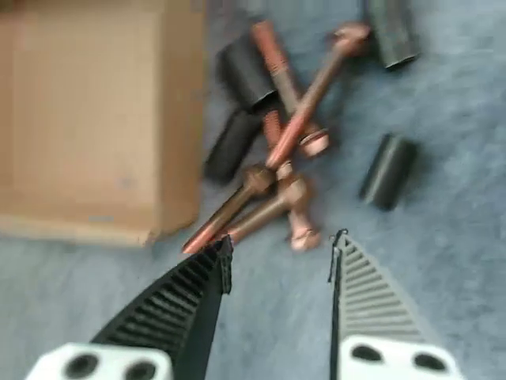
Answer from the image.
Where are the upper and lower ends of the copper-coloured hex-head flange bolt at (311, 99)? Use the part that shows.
(359, 21) and (270, 168)
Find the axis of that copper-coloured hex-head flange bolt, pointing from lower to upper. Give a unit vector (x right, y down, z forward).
x=0.50, y=-0.82, z=-0.29
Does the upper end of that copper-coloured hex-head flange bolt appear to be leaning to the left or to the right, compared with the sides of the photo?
To the right.
